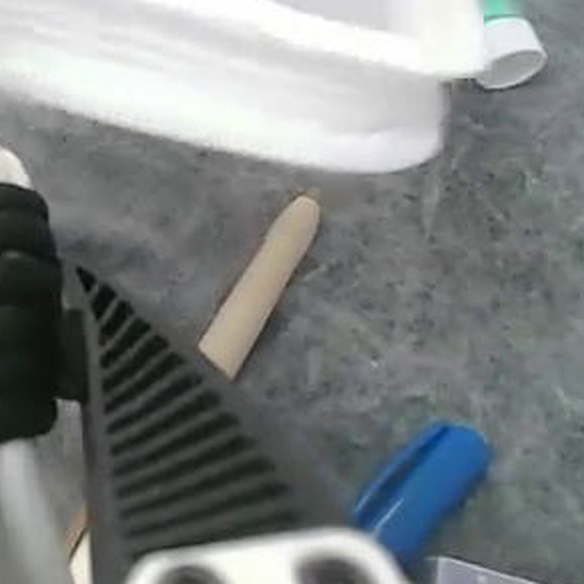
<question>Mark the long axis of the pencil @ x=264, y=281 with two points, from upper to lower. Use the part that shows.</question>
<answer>x=314, y=198 and x=213, y=365</answer>
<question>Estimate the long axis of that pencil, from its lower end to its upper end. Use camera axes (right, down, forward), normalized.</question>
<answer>[0.44, -0.75, 0.49]</answer>
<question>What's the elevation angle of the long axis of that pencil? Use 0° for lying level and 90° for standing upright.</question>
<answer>0°.</answer>
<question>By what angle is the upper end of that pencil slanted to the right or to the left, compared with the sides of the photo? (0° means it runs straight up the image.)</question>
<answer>31° to the right.</answer>
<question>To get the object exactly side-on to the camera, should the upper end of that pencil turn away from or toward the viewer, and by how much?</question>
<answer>Turn it 29° toward the viewer.</answer>
